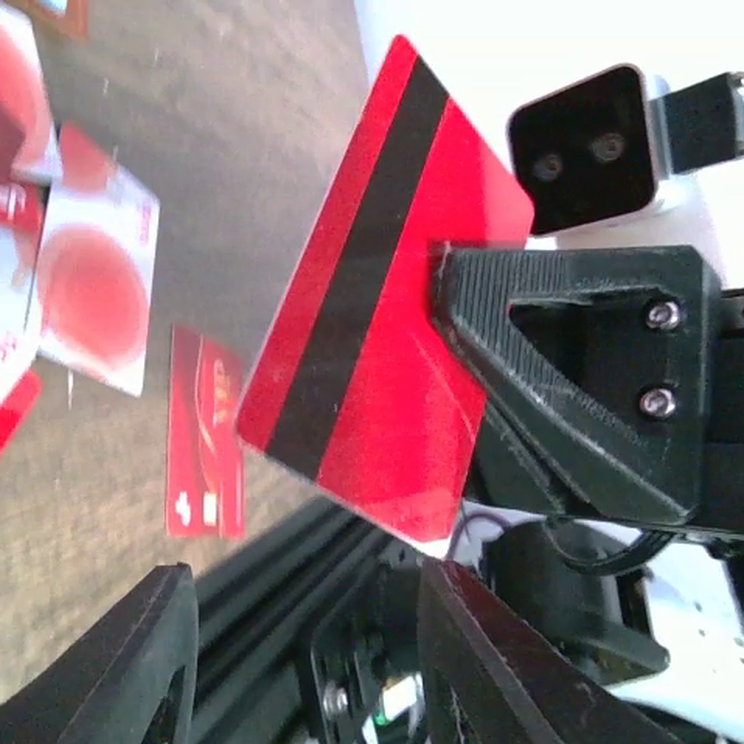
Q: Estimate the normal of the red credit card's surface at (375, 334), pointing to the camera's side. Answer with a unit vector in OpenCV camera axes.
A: [0.67, -0.10, -0.73]
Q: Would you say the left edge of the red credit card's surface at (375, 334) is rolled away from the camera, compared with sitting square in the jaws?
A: no
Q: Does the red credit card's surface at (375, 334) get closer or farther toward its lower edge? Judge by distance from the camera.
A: closer
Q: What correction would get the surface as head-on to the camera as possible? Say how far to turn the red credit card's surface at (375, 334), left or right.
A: turn it left by 43°
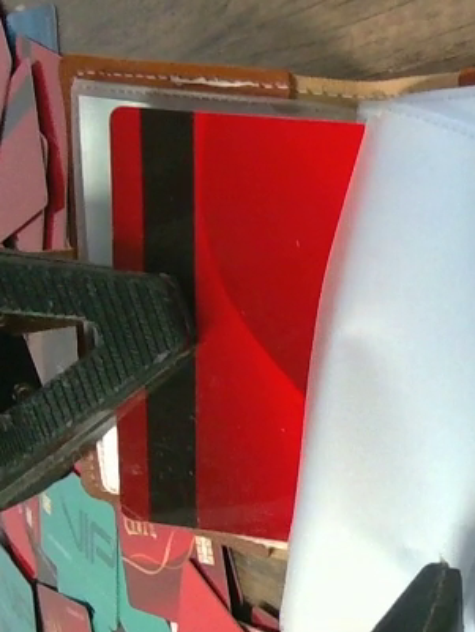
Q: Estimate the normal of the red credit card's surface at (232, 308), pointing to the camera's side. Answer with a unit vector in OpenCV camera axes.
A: [-0.54, 0.06, -0.84]
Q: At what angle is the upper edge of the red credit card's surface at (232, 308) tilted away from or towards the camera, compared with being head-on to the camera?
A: towards the camera by 3°
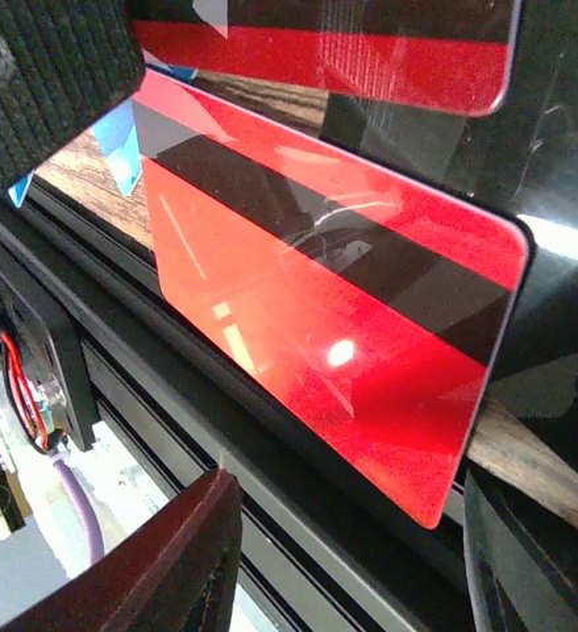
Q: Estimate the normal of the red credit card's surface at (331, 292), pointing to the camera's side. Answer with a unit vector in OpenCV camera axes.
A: [-0.76, 0.36, -0.53]
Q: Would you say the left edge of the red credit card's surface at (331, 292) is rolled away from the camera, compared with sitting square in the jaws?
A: yes
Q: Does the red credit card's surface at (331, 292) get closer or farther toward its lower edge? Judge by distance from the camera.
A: farther
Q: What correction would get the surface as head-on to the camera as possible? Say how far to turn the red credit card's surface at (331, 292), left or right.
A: turn it right by 50°
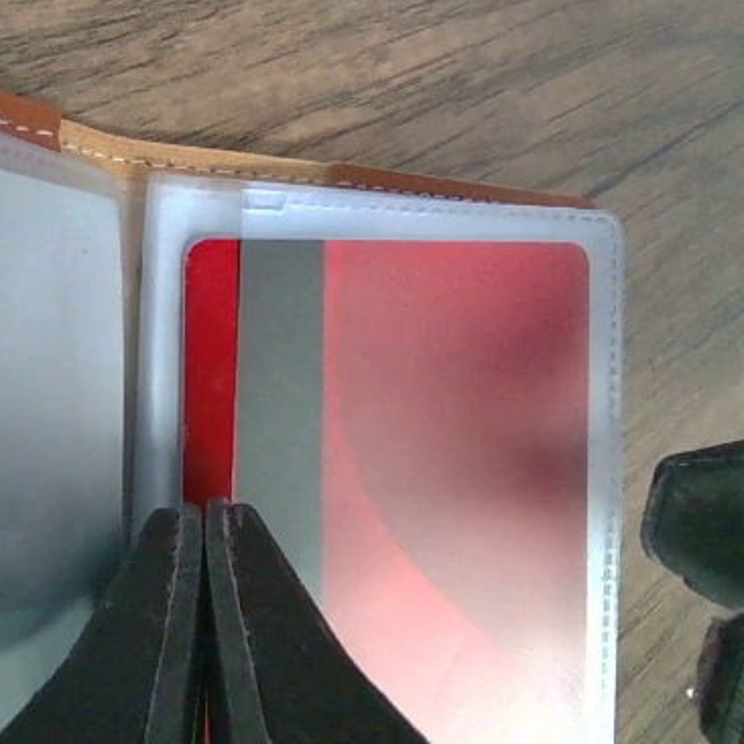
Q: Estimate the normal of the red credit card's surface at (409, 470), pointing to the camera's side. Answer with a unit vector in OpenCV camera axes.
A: [0.38, 0.13, -0.92]
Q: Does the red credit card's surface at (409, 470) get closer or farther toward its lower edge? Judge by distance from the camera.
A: farther
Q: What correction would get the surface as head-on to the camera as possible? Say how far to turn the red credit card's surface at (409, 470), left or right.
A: turn it left by 25°
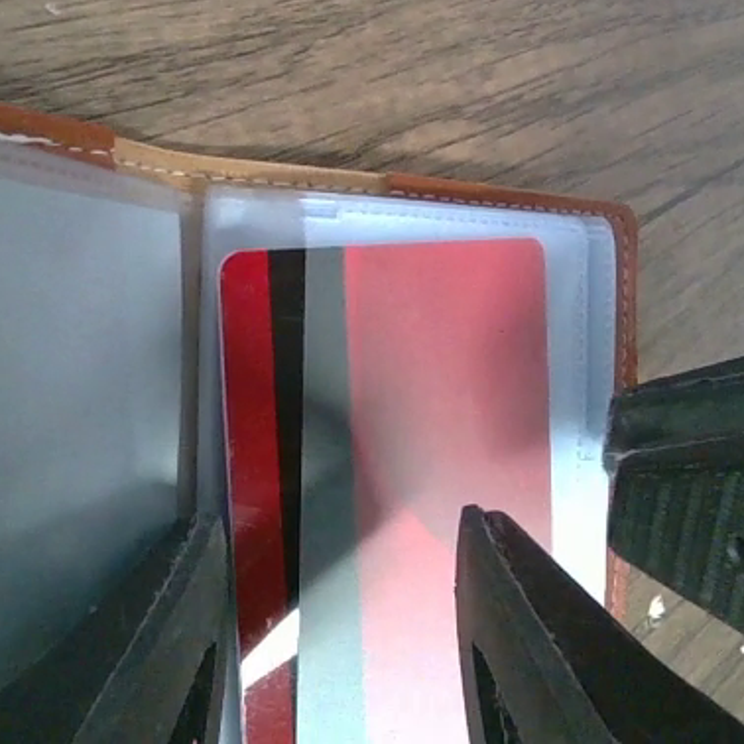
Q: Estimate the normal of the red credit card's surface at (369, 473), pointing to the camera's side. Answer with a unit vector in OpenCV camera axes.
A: [0.56, 0.08, -0.82]
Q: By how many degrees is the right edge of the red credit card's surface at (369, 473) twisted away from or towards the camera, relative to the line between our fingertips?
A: away from the camera by 32°
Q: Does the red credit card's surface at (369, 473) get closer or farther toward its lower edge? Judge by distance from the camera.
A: farther
